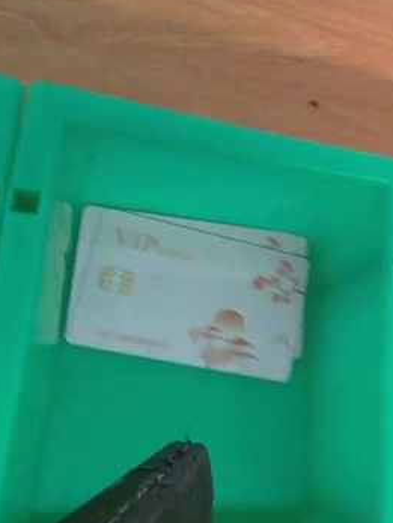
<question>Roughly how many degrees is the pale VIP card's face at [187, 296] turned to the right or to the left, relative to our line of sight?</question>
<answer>6 degrees right</answer>
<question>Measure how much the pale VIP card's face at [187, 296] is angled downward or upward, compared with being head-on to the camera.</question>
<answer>7 degrees up</answer>
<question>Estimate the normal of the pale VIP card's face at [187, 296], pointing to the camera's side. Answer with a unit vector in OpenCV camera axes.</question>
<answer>[0.11, -0.18, -0.98]</answer>
